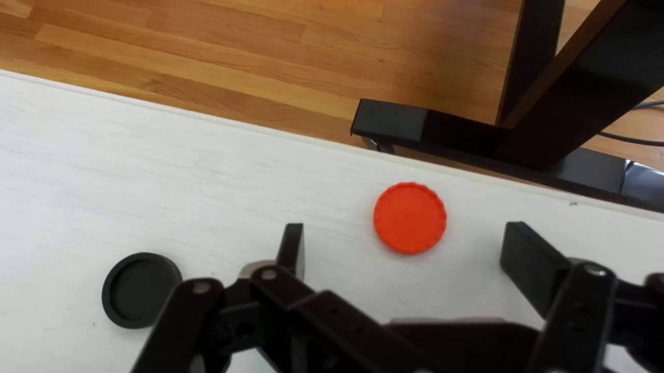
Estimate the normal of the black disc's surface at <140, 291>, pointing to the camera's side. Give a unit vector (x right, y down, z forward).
[-0.05, -0.30, -0.95]

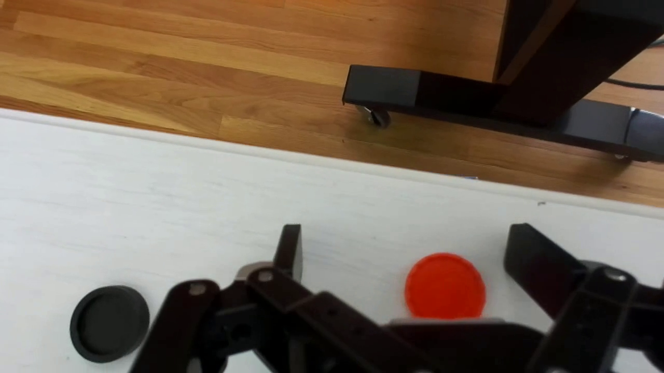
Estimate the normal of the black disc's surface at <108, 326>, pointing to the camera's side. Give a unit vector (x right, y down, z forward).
[-0.08, -0.20, -0.98]

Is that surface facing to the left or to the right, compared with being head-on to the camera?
Left.

